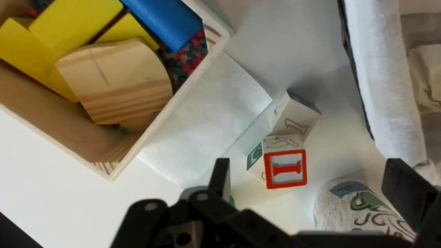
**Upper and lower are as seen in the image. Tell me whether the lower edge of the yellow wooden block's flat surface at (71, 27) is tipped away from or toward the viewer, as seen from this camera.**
Away.

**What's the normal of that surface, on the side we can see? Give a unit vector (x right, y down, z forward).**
x=0.07, y=0.42, z=-0.91

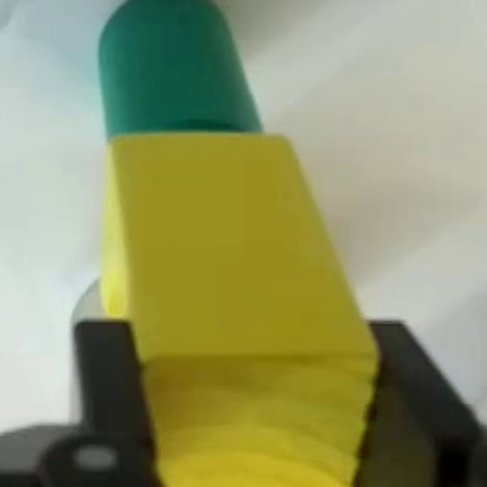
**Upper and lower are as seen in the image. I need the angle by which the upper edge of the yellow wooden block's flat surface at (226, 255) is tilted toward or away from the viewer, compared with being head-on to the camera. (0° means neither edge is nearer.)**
Away by 56 deg.

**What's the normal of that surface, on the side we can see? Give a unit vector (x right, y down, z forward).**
x=0.07, y=-0.83, z=-0.55

